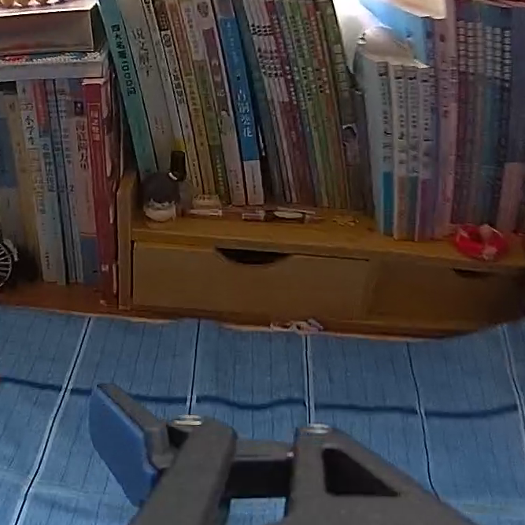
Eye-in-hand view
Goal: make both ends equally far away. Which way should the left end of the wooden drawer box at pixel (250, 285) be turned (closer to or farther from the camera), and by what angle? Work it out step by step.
Ends: left (131, 278); right (369, 292)
Axis, right to left (right, down, forward): [-0.99, -0.06, -0.11]
Result: turn it 6° farther from the camera

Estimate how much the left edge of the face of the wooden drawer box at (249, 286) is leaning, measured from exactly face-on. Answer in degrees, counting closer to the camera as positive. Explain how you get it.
Normal (right, down, forward): [0.07, 0.47, -0.88]
Result: 3

